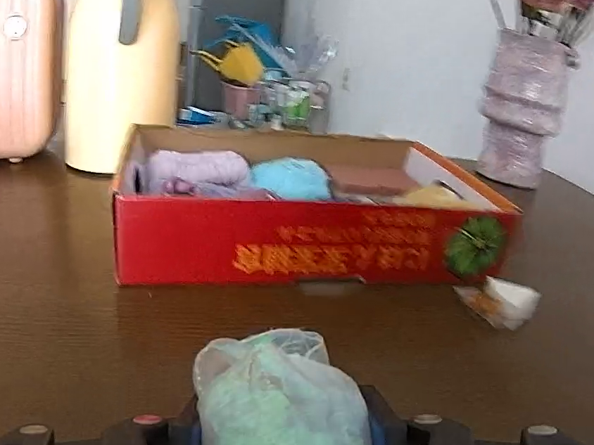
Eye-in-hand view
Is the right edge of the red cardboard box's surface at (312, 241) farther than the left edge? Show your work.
Normal (right, down, forward): [0.22, 0.45, -0.87]
Result: Yes.
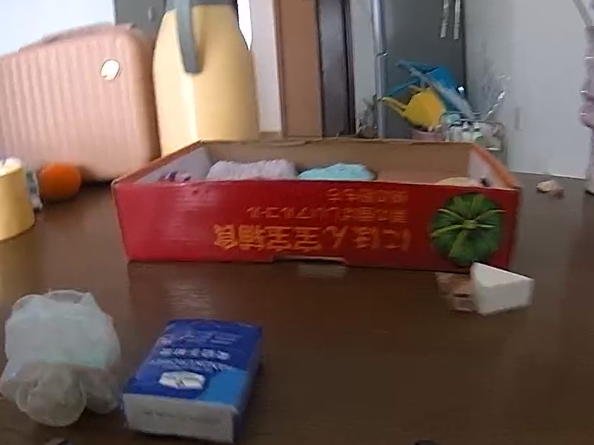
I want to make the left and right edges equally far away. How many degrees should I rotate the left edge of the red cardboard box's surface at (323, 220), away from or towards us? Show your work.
Normal (right, down, forward): [-0.16, 0.36, -0.92]
Result: Turn it towards us by 7 degrees.
